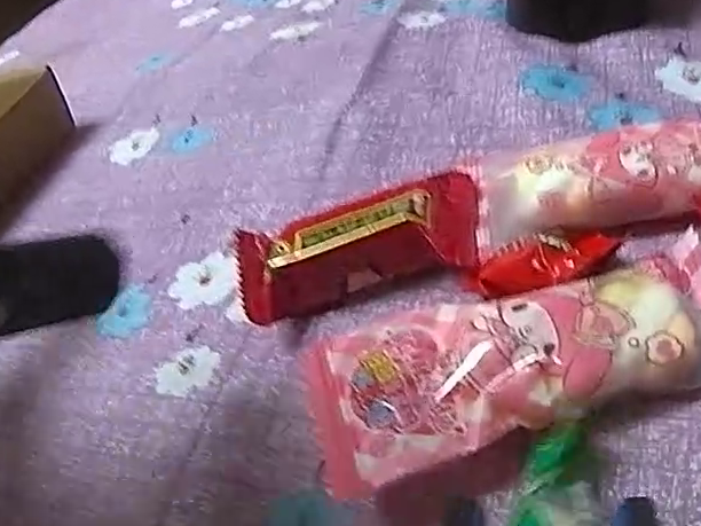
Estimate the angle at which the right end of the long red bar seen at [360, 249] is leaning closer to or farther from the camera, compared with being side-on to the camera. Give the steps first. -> Ends: right [486, 211]; left [236, 291]
Axis, left to right (right, down, forward): (0.95, -0.30, -0.14)
Result: 7° closer
